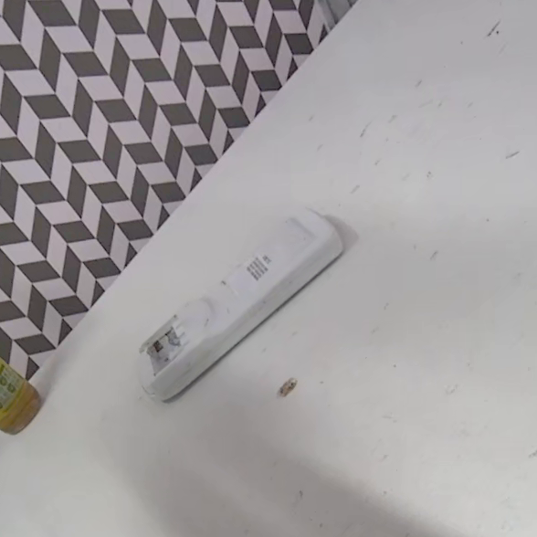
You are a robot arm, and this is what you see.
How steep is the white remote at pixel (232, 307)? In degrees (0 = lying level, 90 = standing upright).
0°.

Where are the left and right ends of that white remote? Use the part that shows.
(142, 386) and (331, 221)

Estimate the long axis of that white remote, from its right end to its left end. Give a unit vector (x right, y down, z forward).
x=-0.80, y=0.60, z=-0.08

